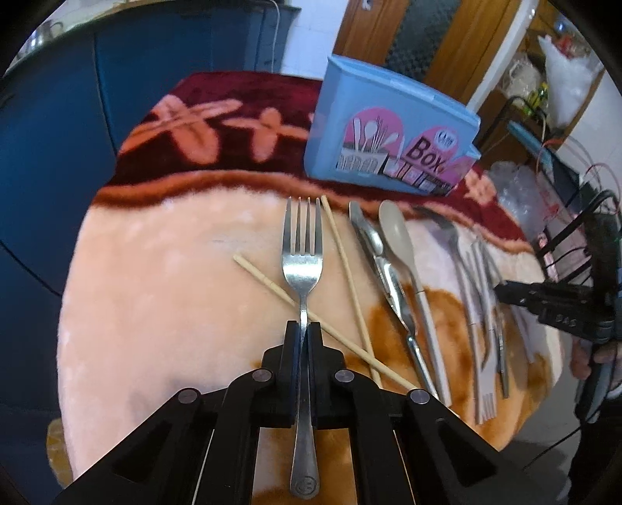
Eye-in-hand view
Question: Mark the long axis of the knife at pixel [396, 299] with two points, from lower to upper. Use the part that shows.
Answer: [432, 400] and [350, 201]

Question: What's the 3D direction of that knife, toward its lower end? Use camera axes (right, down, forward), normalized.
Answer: [0.30, 0.85, -0.43]

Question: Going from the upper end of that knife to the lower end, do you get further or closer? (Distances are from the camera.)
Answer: Closer

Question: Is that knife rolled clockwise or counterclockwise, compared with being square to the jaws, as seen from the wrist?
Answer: CCW

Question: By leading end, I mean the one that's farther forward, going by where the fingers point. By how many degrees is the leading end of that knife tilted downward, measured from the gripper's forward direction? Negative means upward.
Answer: -51

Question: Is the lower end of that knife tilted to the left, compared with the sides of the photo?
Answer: Nope

